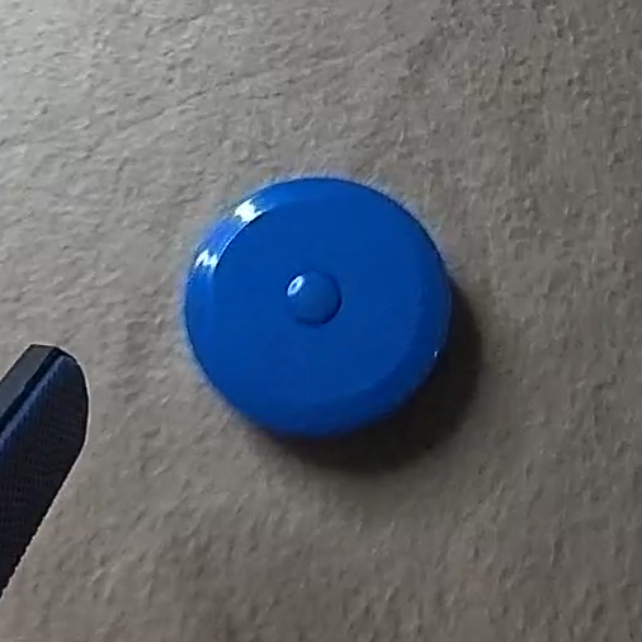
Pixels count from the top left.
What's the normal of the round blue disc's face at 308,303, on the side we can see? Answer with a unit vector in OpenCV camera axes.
(-0.10, -0.18, -0.98)
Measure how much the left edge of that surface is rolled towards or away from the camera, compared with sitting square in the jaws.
0°
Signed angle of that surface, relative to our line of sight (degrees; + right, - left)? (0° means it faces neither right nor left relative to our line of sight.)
-6
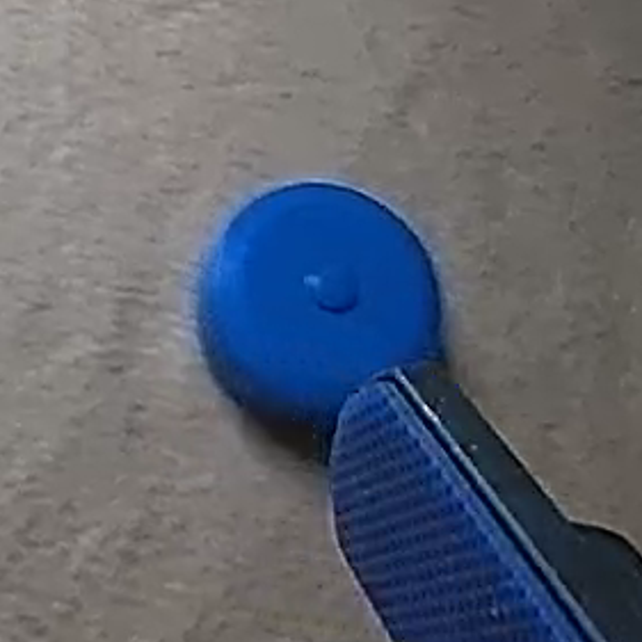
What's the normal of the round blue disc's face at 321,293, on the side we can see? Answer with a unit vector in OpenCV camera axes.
(0.34, -0.40, -0.85)
